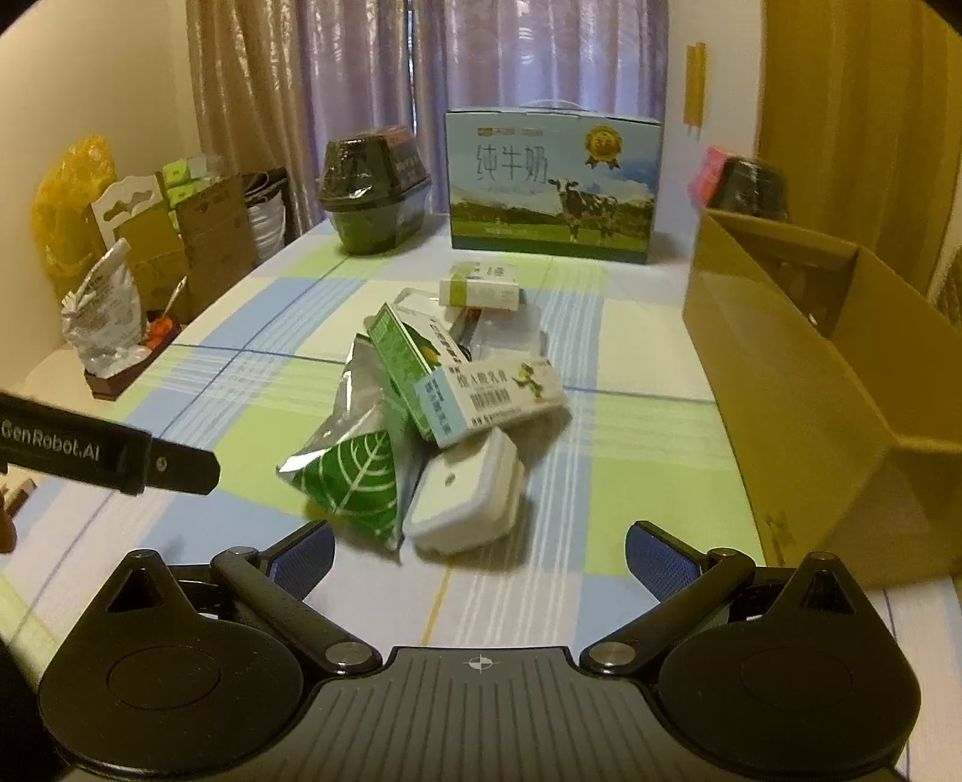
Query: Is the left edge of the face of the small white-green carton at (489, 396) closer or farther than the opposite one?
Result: closer
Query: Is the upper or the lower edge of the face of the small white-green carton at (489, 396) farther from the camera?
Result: the upper edge
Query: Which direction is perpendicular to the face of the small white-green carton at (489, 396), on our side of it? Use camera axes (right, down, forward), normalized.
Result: x=0.70, y=-0.45, z=-0.55
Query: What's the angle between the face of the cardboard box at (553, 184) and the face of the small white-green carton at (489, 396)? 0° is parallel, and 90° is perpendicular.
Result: 90 degrees
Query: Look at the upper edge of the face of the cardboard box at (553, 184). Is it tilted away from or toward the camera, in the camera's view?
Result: toward the camera
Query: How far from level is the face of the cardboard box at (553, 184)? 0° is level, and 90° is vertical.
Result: 90 degrees
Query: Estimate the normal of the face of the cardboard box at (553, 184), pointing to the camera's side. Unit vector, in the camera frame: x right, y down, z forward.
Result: x=-0.21, y=0.62, z=-0.76
